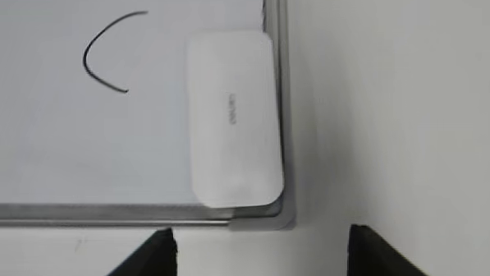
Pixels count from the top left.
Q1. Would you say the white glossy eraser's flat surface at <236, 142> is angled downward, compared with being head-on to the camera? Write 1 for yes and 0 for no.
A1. 0

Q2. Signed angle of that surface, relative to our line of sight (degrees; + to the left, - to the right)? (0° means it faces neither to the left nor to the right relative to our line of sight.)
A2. 9

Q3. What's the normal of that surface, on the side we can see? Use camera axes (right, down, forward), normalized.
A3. (-0.12, -0.29, -0.95)

